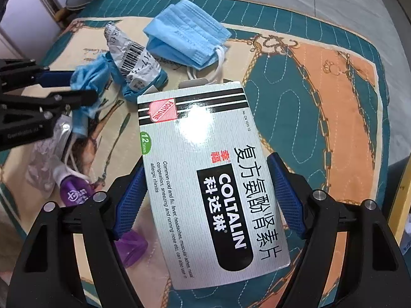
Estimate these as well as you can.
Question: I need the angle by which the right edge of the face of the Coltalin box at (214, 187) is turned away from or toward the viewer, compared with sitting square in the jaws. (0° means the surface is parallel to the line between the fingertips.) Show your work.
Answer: Normal (right, down, forward): x=0.01, y=-0.22, z=-0.97
Line between the fingertips: x=1.00, y=0.01, z=-0.02
Result: Away from the viewer by 2°.

